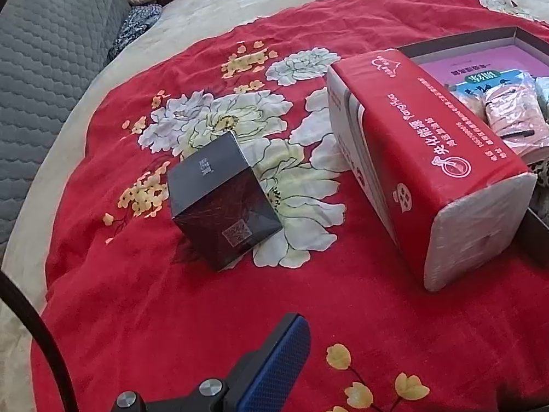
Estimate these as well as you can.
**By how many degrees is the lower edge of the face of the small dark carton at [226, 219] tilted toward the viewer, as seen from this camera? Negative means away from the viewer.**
-34

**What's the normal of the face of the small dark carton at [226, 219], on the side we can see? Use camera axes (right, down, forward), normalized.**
(0.34, 0.51, -0.79)

